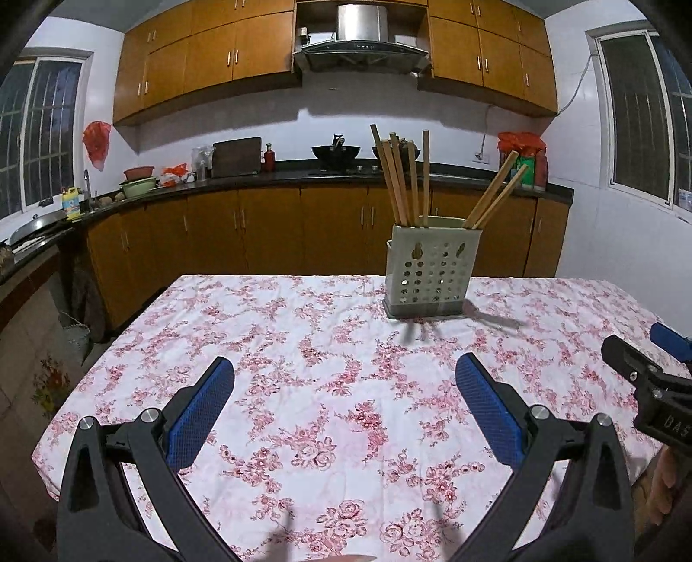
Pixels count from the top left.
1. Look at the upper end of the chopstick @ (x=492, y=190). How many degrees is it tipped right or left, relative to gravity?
26° right
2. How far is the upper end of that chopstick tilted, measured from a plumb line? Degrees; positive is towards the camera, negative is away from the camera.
6
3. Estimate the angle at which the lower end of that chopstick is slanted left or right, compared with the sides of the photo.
32° left
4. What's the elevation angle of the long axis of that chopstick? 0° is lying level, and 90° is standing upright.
64°
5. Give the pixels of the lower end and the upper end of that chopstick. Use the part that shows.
(x=467, y=228) and (x=515, y=151)
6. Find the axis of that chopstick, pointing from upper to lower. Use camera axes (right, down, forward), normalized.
[-0.33, 0.68, 0.65]
